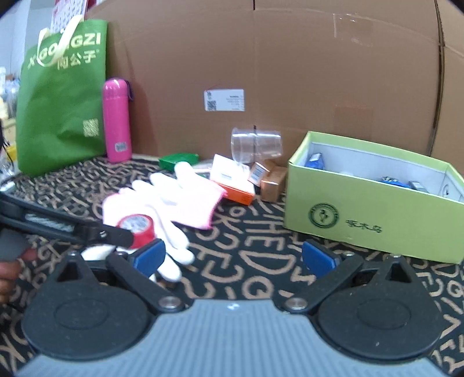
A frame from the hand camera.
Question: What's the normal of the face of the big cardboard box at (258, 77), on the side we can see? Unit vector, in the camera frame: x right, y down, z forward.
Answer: [-0.38, 0.44, -0.81]

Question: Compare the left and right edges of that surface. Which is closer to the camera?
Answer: The right edge.

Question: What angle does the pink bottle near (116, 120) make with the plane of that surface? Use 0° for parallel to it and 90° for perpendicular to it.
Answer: 7°.

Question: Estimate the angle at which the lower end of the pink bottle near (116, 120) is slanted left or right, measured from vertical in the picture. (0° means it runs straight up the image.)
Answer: 4° right.

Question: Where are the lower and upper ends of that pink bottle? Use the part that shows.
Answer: (120, 162) and (114, 78)

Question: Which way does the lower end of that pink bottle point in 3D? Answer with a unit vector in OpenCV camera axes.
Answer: [0.01, 0.93, 0.36]

